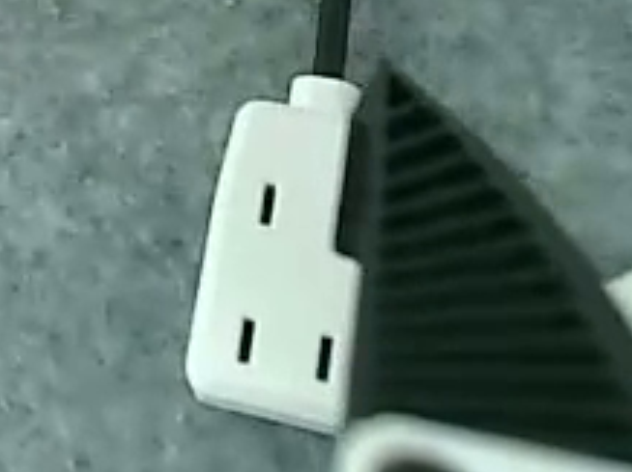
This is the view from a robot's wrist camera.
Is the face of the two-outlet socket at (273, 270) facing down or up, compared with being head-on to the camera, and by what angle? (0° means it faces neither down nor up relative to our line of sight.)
11° up.

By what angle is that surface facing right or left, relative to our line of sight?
2° left.

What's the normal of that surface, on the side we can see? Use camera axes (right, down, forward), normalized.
(-0.01, -0.21, -0.98)

